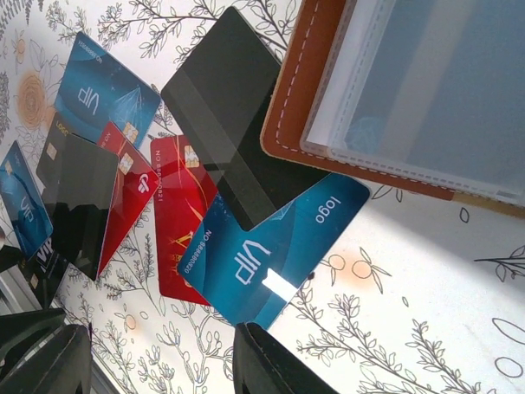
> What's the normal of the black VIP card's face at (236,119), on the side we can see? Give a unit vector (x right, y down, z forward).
[-0.44, 0.06, -0.89]
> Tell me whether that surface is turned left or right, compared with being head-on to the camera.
left
